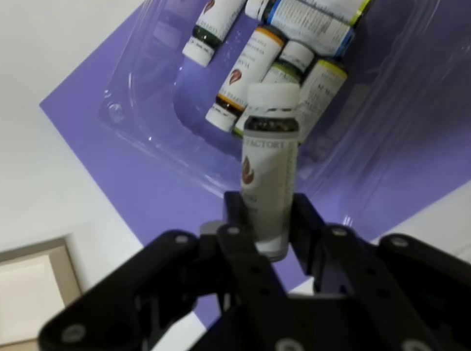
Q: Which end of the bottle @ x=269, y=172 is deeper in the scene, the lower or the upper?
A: the lower end
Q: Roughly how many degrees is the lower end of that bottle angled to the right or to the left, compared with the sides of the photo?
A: 0°
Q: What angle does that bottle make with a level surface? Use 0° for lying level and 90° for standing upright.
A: 3°
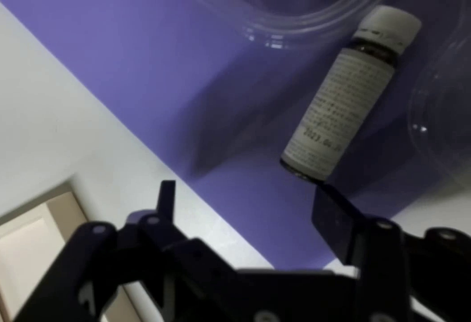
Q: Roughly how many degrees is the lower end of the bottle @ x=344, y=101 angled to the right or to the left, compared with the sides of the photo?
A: 32° to the left
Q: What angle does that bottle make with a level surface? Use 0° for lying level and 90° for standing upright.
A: 4°
